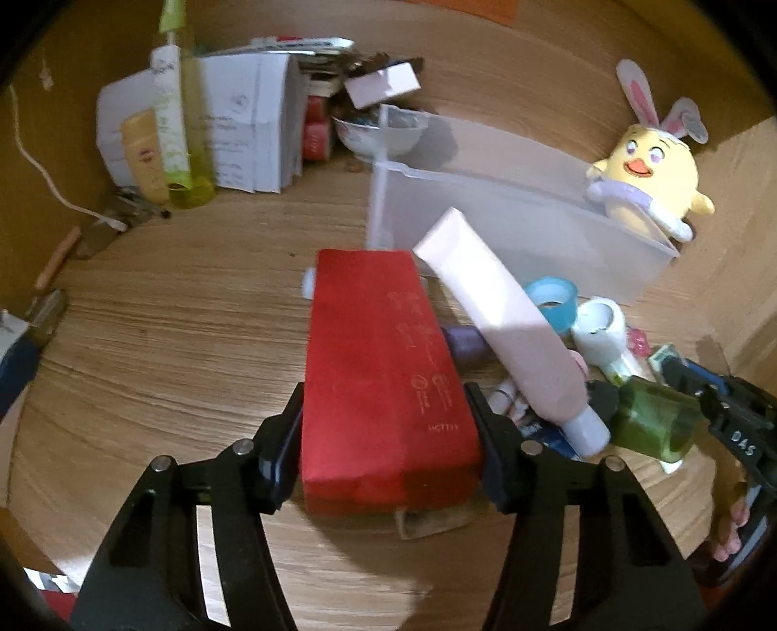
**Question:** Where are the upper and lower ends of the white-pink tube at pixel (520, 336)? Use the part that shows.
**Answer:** (430, 225) and (595, 454)

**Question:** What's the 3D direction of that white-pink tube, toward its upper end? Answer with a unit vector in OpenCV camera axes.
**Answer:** x=-0.54, y=-0.79, z=0.30

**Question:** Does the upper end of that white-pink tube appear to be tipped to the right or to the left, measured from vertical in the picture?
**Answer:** Left

